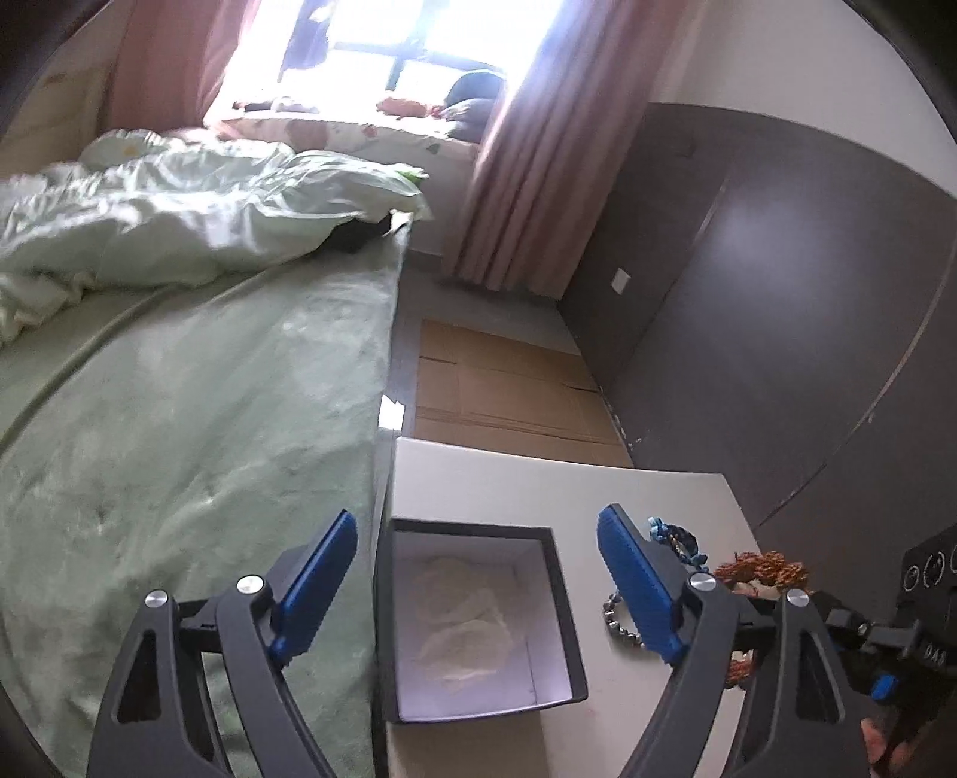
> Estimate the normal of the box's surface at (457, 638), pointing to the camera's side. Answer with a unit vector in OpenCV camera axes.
[0.31, -0.72, -0.62]
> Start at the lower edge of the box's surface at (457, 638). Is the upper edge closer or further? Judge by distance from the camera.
Further
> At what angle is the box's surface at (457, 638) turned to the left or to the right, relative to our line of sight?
16° to the right
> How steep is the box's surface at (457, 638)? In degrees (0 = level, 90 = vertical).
3°
